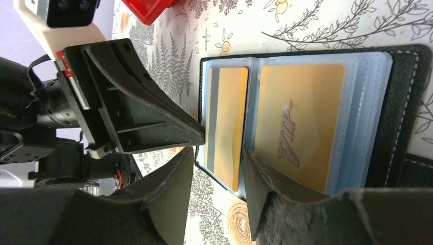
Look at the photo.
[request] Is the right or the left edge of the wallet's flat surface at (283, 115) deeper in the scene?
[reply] Left
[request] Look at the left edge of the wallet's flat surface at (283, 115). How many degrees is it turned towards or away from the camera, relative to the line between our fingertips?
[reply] 54 deg away
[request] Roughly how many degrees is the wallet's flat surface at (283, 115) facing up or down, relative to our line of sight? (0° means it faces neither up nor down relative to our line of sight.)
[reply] 1 deg down
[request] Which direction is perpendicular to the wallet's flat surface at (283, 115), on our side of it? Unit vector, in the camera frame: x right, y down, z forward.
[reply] [-0.82, 0.04, -0.57]
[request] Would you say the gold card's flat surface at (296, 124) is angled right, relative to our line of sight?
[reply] Nope
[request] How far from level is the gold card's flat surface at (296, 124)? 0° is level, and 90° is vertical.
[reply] 2 deg
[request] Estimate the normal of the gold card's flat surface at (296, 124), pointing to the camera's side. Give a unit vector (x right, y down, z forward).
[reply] [-0.82, 0.03, -0.57]
